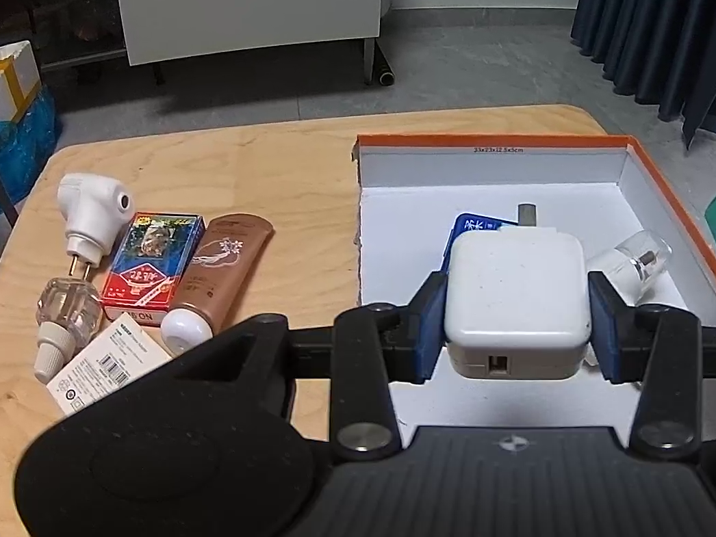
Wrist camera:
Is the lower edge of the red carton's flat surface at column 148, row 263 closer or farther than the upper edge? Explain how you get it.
Normal (right, down, forward): (-0.05, -0.68, -0.73)
Result: Closer
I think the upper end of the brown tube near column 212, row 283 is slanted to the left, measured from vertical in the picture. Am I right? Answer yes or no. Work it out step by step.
Ends: upper column 255, row 211; lower column 172, row 356
Result: No
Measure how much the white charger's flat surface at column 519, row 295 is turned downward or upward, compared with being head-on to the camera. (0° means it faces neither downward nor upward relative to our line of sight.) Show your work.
Normal (right, down, forward): (-0.23, -0.61, -0.75)
Result: Up by 35 deg
